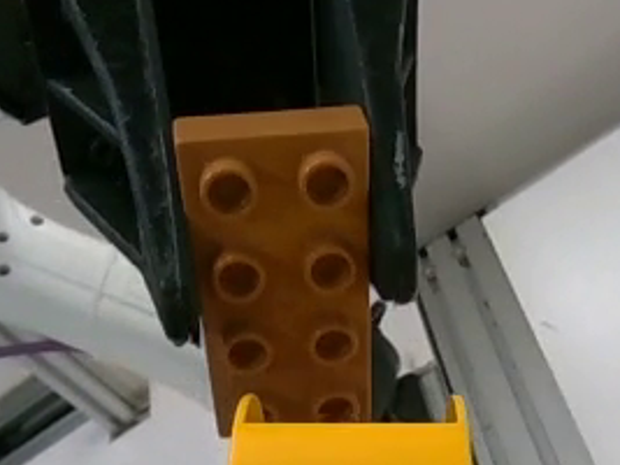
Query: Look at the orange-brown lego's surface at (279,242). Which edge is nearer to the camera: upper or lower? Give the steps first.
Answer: Normal (right, down, forward): [0.10, 0.39, -0.92]
Result: upper
